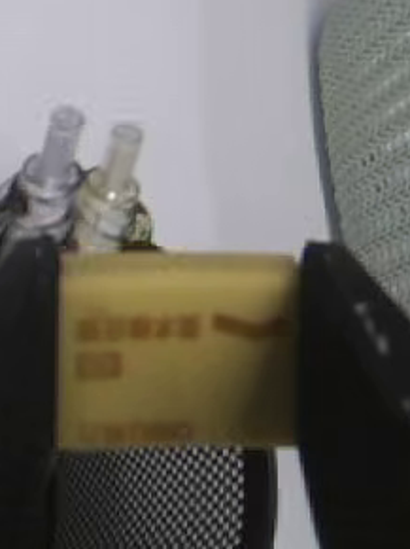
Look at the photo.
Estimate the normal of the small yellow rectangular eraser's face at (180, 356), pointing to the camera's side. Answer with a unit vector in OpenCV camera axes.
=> x=0.08, y=0.18, z=-0.98
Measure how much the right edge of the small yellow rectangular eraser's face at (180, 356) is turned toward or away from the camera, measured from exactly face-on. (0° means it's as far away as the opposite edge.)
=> 3° away.
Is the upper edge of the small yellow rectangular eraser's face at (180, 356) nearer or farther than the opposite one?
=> Nearer.
